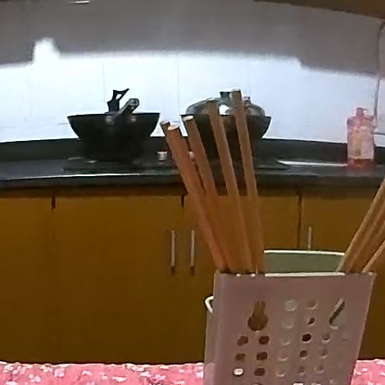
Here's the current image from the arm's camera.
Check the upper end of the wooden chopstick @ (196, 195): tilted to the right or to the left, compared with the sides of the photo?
left
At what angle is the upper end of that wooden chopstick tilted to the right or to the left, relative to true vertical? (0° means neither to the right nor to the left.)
19° left
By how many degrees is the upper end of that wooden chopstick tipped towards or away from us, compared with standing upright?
21° towards
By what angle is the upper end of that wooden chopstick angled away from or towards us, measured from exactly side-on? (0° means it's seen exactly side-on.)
27° towards
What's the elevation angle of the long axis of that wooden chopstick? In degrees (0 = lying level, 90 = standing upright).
62°
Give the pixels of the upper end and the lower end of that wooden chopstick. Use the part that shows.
(168, 120) and (221, 271)
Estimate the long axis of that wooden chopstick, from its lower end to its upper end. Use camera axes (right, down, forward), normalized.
(-0.30, -0.85, -0.43)
